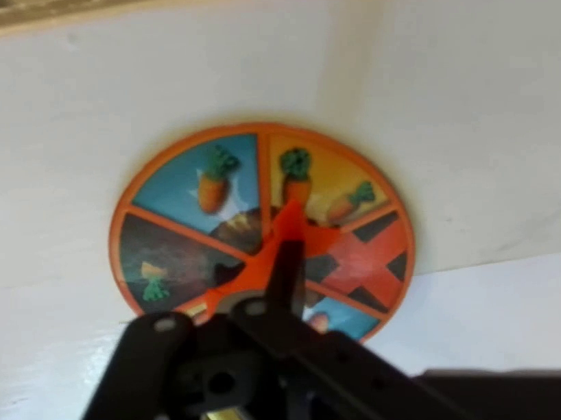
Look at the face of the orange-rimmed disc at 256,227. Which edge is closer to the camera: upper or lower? the upper edge
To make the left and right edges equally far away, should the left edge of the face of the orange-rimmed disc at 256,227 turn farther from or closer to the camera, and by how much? turn it closer to the camera by 6 degrees
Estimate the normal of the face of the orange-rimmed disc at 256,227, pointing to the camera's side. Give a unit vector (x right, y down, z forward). [-0.04, 0.50, -0.87]
